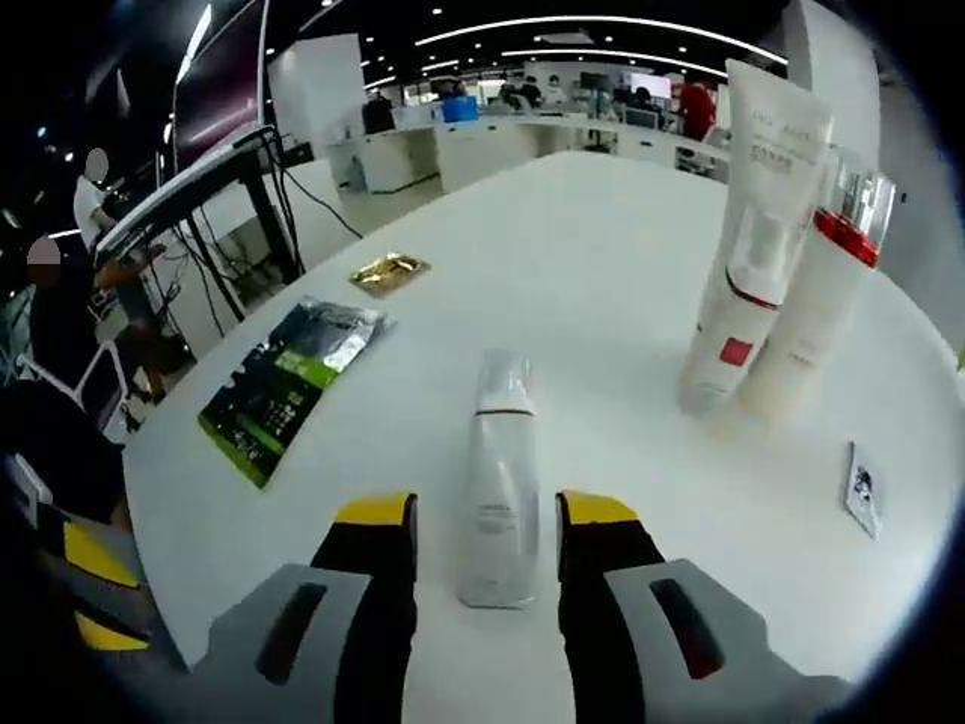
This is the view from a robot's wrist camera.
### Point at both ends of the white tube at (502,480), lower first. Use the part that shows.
(502,608) and (500,350)

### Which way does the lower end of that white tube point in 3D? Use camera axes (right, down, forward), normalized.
[-0.03, 0.72, -0.69]

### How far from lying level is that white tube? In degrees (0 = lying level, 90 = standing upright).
1 deg.

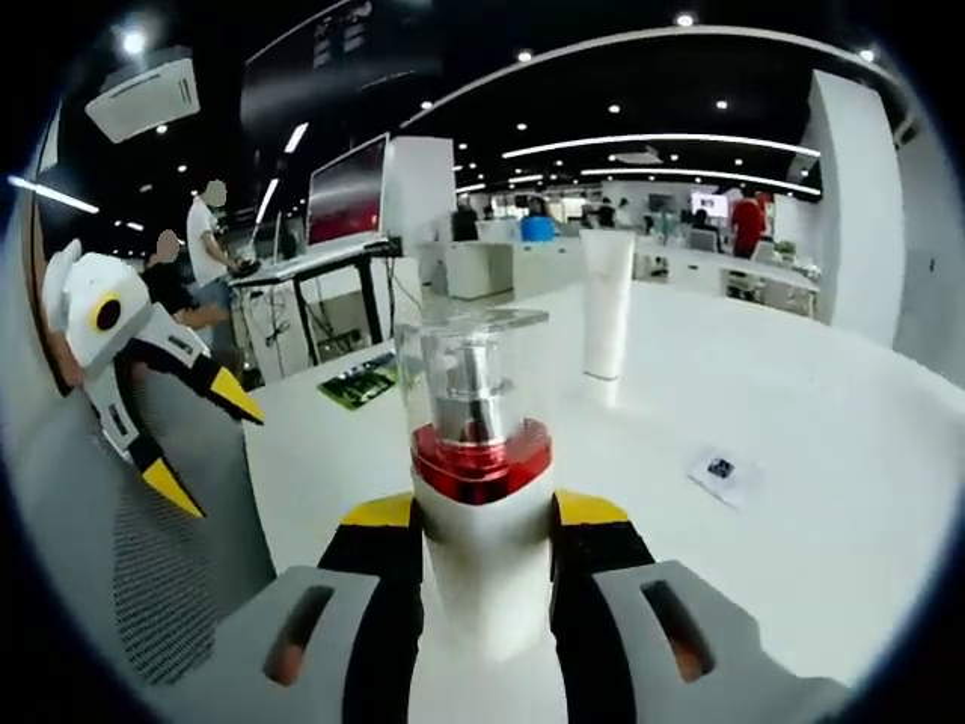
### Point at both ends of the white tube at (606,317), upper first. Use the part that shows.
(608,230) and (599,404)

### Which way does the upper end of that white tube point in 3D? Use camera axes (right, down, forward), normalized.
[-0.06, -0.93, -0.38]

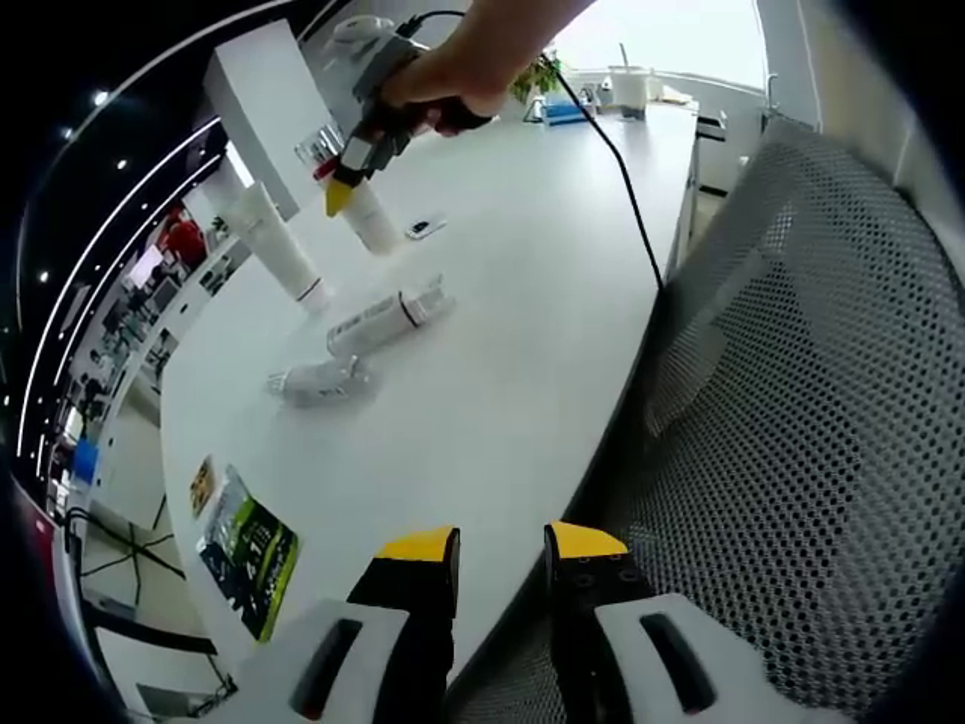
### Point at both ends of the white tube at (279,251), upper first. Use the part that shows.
(241,192) and (321,309)

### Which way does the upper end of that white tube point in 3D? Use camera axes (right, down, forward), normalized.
[-0.30, -0.63, -0.72]

